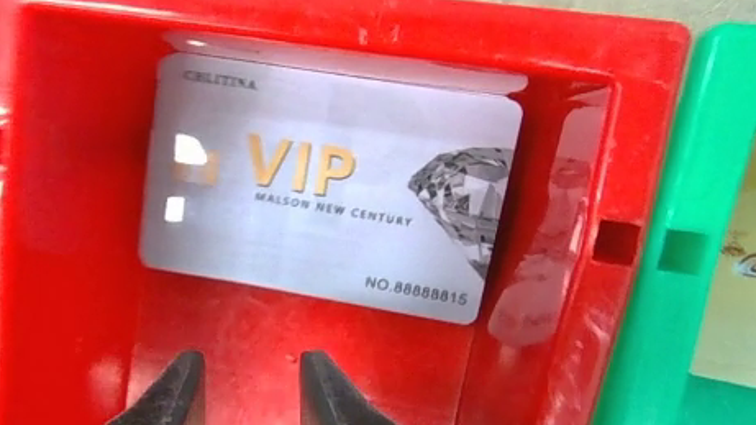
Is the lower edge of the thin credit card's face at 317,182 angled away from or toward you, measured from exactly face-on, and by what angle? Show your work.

Normal (right, down, forward): x=-0.03, y=0.10, z=-0.99
Result: 3° away.

